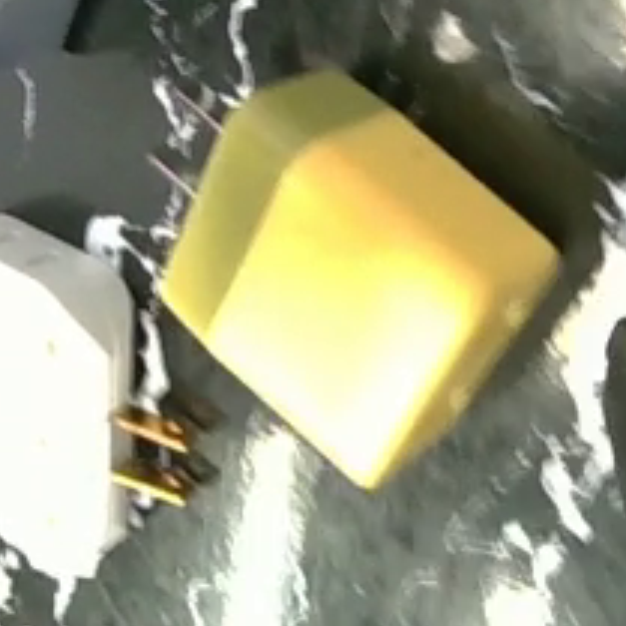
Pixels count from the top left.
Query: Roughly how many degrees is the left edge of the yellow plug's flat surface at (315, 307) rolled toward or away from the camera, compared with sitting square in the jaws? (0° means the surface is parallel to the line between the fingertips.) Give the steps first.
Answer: Normal (right, down, forward): (-0.58, 0.33, -0.74)
Line between the fingertips: (1.00, -0.01, 0.02)
Result: 37 degrees away from the camera
